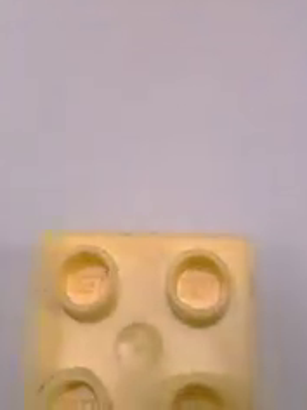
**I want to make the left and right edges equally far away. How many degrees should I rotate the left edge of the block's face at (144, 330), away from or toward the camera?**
Turn it 1° toward the camera

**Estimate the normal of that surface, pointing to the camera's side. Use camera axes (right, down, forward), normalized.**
x=-0.01, y=-0.23, z=-0.97

